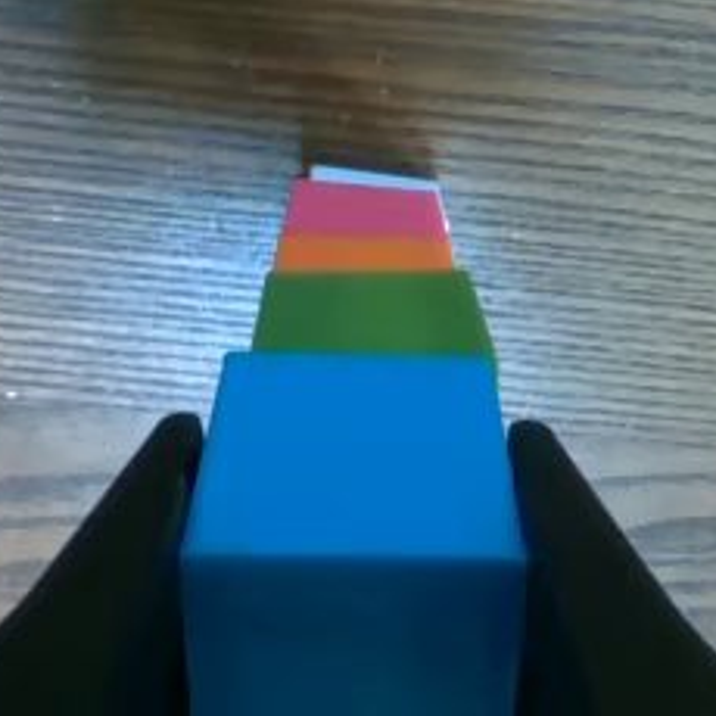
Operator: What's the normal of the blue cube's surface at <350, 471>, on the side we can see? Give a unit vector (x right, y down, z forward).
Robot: x=0.03, y=-0.79, z=-0.62
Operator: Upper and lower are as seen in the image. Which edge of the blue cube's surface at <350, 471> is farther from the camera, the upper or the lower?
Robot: Upper
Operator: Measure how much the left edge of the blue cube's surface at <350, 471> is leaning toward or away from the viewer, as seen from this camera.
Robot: Toward by 2°
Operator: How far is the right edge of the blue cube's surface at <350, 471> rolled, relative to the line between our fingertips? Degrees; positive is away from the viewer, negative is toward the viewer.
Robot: 0
